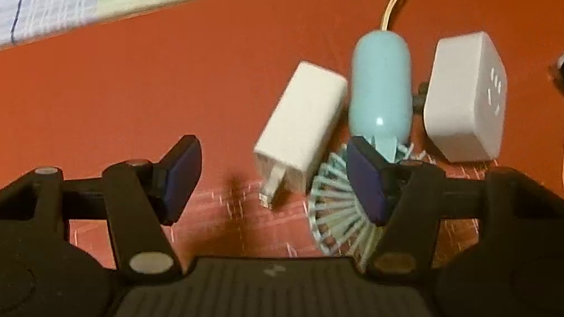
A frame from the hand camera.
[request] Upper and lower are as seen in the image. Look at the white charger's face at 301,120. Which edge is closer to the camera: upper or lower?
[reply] lower
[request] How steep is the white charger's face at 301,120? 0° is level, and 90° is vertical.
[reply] 2°
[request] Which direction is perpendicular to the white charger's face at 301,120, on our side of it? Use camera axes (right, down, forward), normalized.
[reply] x=-0.03, y=-0.33, z=-0.94
